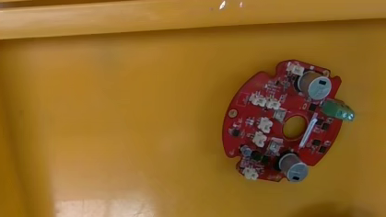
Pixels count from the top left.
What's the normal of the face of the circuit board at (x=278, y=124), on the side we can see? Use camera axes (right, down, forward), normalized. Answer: x=0.27, y=0.41, z=-0.87
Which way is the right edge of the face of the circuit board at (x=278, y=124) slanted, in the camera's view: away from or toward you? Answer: Away
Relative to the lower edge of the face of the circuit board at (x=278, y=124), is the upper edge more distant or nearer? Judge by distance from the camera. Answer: Nearer
